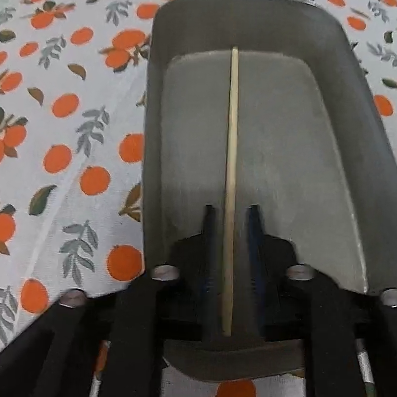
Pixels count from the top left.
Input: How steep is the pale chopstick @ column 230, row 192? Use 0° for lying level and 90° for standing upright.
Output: 0°
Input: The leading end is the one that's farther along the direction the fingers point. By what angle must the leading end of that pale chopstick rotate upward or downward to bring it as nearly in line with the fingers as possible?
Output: turn it 46° downward
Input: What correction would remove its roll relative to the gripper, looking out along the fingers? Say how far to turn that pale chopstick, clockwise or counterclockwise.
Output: turn it 2° counterclockwise
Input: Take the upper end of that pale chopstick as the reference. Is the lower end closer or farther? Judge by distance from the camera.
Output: closer
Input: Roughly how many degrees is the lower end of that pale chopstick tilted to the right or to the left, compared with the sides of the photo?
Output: 2° to the left
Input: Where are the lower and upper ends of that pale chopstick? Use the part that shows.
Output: column 225, row 336 and column 235, row 46
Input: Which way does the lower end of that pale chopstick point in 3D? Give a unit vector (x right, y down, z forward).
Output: x=-0.07, y=0.95, z=-0.30
